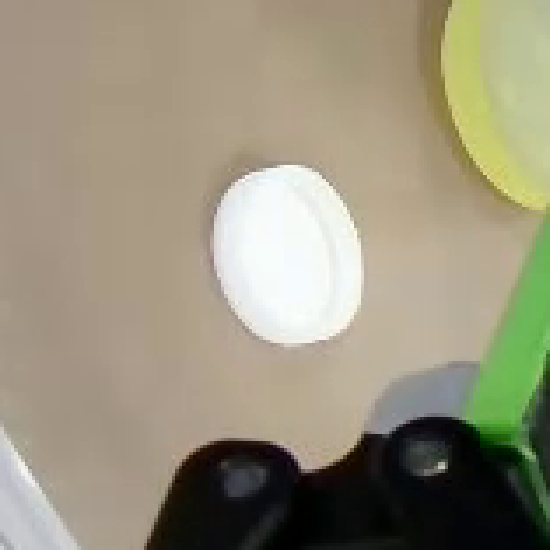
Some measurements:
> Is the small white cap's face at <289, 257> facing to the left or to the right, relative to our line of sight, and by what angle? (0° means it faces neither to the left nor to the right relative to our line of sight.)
41° right
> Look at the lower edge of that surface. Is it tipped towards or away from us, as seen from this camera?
towards
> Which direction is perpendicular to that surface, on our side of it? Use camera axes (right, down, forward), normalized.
(0.64, -0.10, -0.76)
